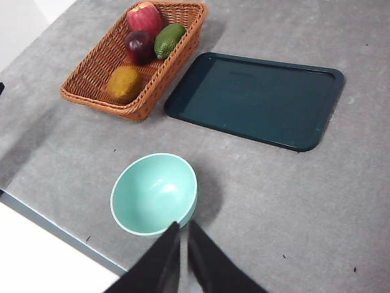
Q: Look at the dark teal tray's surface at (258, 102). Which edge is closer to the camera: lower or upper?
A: lower
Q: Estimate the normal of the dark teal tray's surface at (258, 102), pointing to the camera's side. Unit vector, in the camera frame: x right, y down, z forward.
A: [-0.24, -0.57, -0.78]
